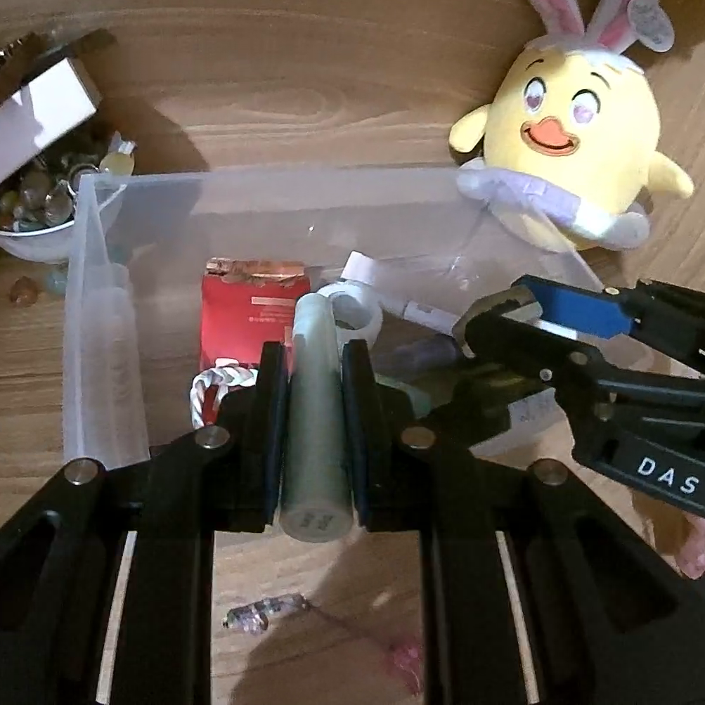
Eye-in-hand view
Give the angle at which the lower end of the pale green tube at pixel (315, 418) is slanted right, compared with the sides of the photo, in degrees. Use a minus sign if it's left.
0
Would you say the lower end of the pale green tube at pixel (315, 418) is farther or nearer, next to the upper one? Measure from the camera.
nearer
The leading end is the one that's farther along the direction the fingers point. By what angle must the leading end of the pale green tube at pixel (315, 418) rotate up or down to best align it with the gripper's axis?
turn it 7° down
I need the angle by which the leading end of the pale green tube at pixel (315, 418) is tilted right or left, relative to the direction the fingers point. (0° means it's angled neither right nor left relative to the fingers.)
1° right
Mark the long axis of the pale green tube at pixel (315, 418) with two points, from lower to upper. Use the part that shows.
(315, 543) and (316, 292)
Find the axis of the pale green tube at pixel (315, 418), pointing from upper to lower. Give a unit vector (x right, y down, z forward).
[0.07, 0.60, -0.80]
